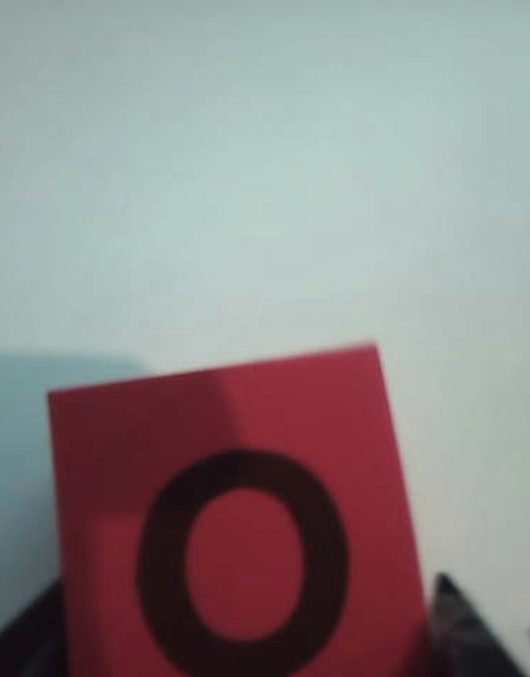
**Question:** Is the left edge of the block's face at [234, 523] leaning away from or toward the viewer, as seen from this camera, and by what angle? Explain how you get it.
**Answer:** Normal (right, down, forward): [0.01, -0.18, -0.98]
Result: 2° away.

